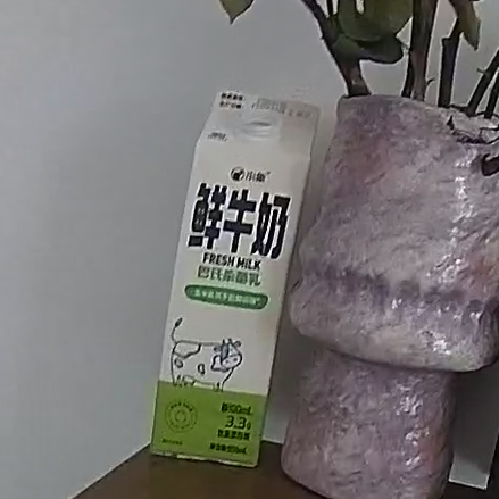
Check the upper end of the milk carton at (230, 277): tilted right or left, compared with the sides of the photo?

Right

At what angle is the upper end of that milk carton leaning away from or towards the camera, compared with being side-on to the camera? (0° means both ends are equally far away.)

7° towards

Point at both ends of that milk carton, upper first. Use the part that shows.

(265, 97) and (205, 460)

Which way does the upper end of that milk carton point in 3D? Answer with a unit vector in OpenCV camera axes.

(0.16, -0.98, -0.07)

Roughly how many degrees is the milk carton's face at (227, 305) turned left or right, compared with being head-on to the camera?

5° left

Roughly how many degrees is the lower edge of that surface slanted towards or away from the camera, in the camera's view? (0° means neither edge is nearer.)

8° away

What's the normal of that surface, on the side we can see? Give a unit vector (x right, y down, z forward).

(-0.06, 0.07, -1.00)

